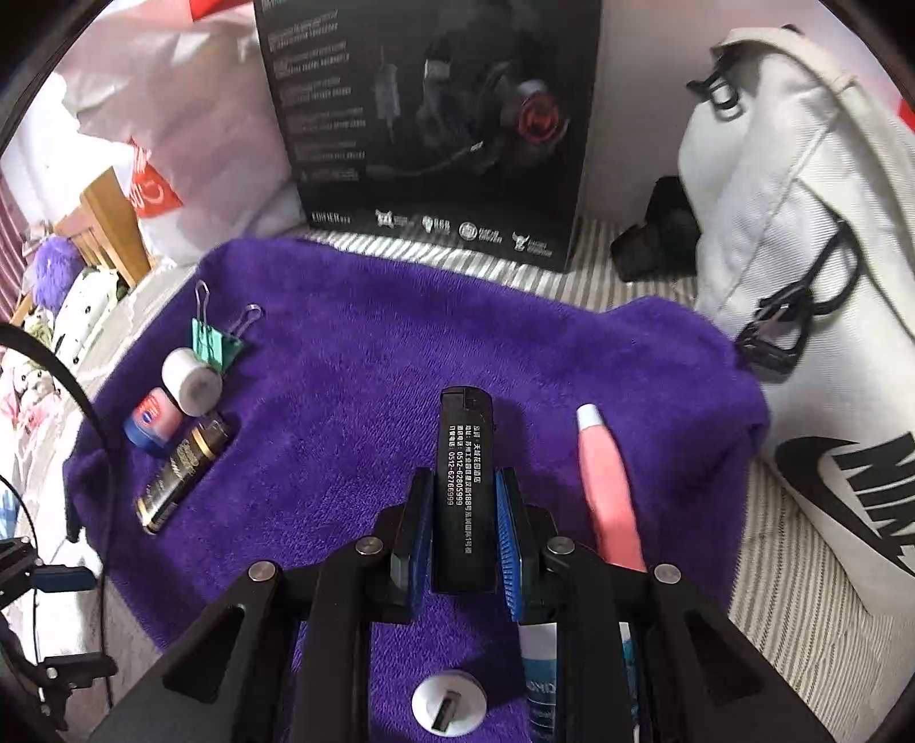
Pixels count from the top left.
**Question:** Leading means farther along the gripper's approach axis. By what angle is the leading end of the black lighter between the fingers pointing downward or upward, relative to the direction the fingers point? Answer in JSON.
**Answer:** {"direction": "up", "degrees": 45}

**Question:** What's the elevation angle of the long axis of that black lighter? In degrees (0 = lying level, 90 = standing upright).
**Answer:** 2°.

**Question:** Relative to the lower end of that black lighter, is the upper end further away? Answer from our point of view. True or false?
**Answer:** True.

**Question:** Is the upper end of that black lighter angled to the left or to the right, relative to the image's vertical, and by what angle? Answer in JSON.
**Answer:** {"direction": "right", "degrees": 1}

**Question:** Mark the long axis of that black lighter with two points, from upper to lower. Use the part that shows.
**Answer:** [466, 387] and [462, 594]

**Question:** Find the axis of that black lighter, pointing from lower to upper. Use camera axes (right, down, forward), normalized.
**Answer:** (0.03, -0.84, 0.54)

